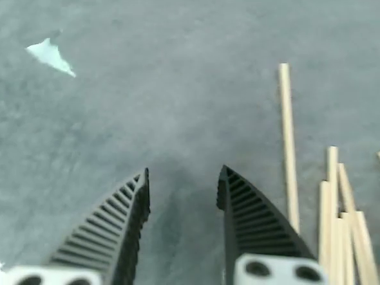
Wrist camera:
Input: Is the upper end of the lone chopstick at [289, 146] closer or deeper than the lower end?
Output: deeper
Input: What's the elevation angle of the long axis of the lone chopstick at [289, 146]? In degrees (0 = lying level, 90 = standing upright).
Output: 0 degrees
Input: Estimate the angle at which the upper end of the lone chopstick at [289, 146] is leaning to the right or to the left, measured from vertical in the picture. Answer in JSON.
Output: {"direction": "left", "degrees": 4}
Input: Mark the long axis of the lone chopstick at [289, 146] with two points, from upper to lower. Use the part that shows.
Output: [283, 63] and [295, 233]
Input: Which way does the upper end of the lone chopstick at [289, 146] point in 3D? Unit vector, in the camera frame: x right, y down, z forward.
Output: x=0.04, y=-0.96, z=0.27
